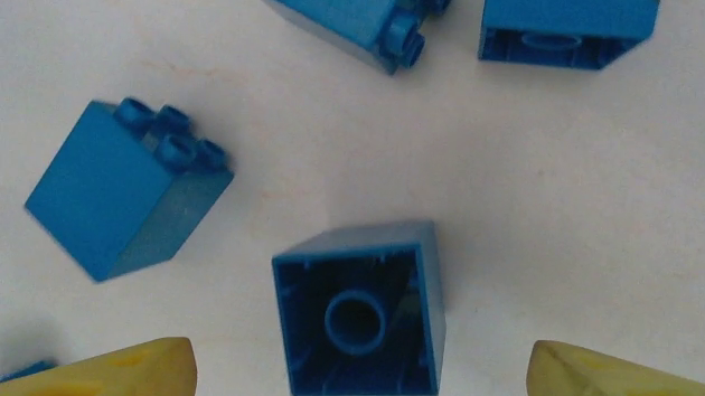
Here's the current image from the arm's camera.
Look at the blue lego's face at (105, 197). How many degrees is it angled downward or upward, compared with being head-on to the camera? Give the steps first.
Normal (right, down, forward): x=-0.23, y=0.08, z=-0.97
Result: Down by 6 deg.

